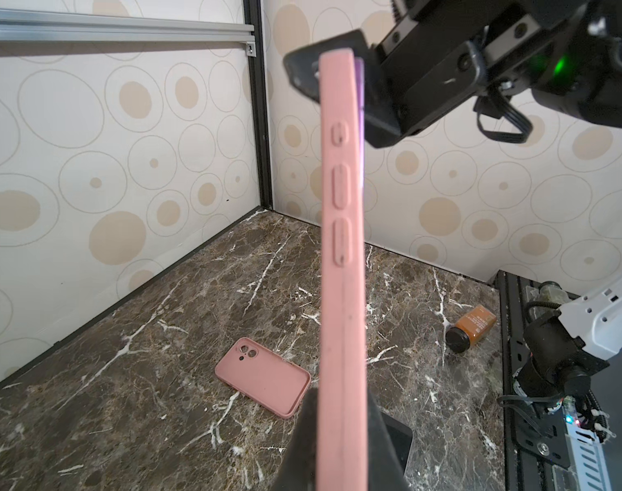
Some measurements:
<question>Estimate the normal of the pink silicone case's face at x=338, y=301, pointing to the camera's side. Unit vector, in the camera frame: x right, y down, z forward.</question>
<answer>(-0.19, -0.25, -0.95)</answer>
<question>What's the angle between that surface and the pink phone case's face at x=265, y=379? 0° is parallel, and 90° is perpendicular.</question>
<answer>41°</answer>
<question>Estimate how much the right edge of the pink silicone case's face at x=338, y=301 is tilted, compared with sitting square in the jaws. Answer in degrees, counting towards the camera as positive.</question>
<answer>6</answer>
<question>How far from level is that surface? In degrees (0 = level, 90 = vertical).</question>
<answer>40°</answer>
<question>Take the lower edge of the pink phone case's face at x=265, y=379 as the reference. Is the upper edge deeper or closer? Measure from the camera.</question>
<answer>deeper</answer>
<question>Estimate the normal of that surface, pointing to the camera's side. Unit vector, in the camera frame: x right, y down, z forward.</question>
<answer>(0.03, -0.81, -0.59)</answer>
